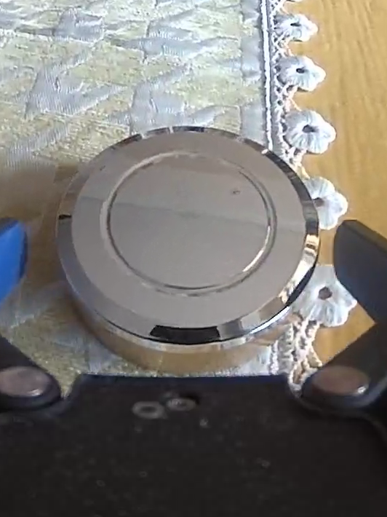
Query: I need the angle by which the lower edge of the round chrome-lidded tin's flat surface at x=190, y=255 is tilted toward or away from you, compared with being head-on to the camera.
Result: toward me by 27°
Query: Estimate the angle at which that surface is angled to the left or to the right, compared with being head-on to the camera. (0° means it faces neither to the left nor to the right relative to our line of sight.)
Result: to the left by 1°
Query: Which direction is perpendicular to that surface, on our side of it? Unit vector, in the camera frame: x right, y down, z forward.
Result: (-0.02, -0.45, -0.89)
